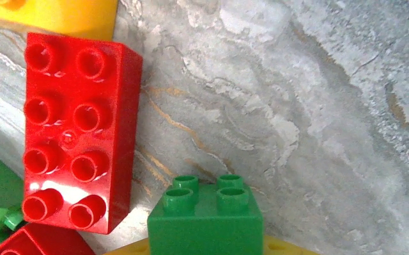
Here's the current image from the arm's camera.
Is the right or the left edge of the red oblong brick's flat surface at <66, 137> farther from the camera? left
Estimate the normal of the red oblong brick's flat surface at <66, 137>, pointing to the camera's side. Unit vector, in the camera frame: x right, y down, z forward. (-0.07, 0.04, -1.00)
